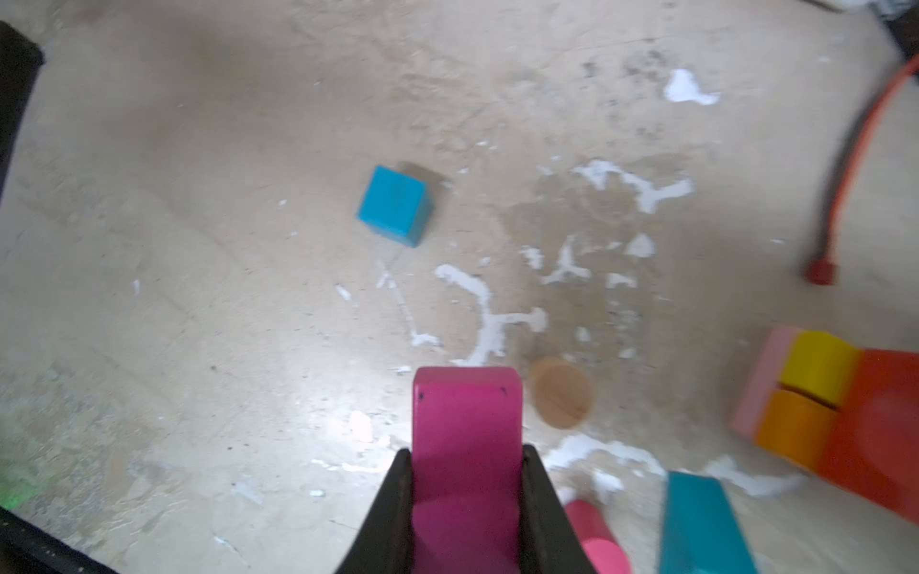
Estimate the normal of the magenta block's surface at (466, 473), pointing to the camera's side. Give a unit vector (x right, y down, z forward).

[0.02, -0.06, -1.00]

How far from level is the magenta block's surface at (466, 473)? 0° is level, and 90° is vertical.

4°

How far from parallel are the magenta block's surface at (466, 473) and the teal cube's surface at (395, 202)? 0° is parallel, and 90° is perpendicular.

3°

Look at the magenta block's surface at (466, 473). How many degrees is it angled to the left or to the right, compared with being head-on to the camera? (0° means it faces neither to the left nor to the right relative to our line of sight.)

right by 2°

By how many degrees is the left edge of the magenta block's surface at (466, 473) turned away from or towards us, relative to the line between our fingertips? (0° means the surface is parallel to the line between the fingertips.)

0°

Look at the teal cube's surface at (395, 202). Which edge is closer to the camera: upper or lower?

lower

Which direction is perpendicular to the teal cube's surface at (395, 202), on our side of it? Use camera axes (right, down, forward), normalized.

[-0.03, -0.09, -1.00]

